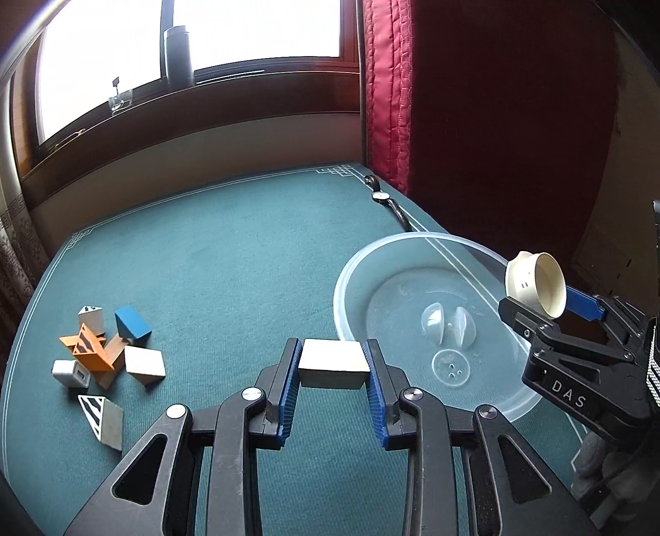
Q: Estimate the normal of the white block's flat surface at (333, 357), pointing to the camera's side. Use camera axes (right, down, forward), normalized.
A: x=0.02, y=-0.96, z=-0.26
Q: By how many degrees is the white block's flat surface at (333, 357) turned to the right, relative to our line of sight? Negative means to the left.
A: 2
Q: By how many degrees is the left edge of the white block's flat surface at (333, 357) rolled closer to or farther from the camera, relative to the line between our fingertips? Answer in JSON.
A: {"direction": "none", "degrees": 0}
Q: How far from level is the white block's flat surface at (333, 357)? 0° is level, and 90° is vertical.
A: 26 deg
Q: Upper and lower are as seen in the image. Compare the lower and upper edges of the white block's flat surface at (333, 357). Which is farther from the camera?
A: Upper
